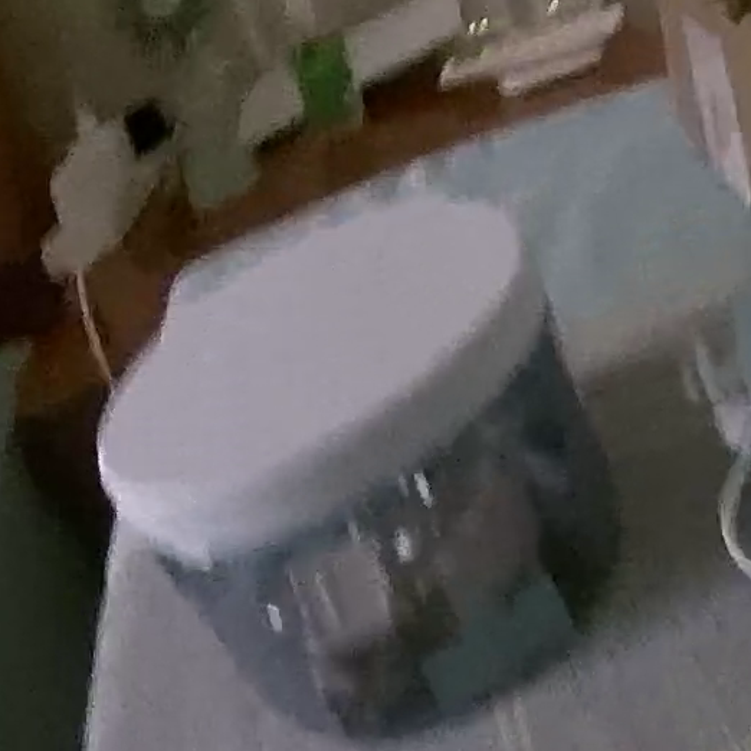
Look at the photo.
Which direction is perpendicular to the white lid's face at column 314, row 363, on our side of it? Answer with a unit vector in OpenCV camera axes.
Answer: x=-0.40, y=-0.79, z=-0.47
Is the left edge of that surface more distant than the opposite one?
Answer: yes
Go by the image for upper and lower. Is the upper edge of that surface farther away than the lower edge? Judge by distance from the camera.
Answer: yes
